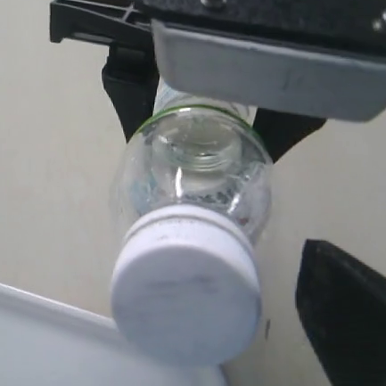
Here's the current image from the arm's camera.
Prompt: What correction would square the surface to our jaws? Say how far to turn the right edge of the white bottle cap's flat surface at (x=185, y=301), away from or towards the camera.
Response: turn it away from the camera by 14 deg

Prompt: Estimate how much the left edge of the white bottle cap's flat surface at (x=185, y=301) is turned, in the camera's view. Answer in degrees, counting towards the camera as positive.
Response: -10

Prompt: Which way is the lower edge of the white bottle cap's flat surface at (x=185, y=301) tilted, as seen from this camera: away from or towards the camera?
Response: away from the camera

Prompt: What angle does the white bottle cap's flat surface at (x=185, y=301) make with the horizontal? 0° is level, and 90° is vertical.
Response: 24 deg

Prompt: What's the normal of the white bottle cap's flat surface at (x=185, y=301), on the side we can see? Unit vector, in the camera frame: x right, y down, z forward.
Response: (-0.11, 0.40, -0.91)

